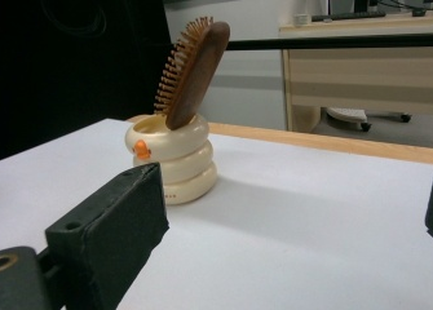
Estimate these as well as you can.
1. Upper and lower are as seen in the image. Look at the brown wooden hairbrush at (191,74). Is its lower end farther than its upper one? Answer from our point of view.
yes
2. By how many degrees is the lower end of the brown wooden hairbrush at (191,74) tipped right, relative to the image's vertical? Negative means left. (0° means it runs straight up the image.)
-23
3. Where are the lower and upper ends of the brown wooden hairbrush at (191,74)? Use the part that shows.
(169,128) and (215,17)
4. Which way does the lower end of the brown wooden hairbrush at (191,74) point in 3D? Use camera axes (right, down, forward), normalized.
(-0.40, 0.77, 0.50)
